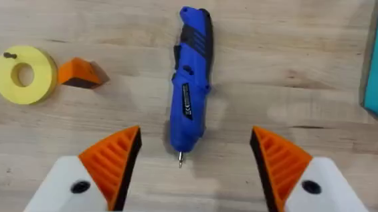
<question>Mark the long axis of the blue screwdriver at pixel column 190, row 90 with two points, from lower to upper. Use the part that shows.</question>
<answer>column 181, row 167 and column 199, row 8</answer>
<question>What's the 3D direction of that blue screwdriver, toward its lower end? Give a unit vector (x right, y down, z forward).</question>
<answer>[-0.11, 0.99, -0.05]</answer>
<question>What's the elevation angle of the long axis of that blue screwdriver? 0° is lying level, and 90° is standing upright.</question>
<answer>2 deg</answer>
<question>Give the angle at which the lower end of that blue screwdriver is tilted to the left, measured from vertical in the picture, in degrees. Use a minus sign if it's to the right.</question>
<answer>6</answer>
